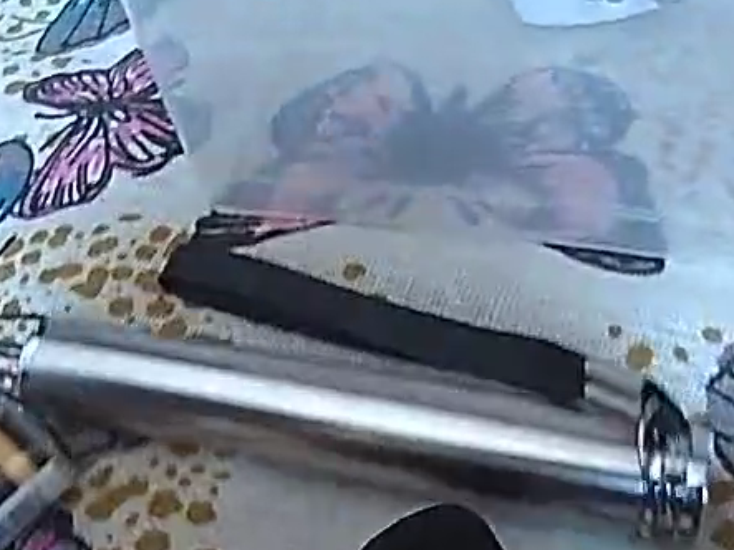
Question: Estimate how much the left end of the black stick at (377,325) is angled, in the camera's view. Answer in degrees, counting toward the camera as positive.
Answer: -29

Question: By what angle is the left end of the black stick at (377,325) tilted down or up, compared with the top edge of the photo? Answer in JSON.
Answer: {"direction": "up", "degrees": 16}

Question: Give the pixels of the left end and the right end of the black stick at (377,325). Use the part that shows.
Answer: (162,267) and (590,387)

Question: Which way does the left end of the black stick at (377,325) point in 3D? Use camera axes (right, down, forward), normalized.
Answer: (-0.85, -0.21, 0.48)

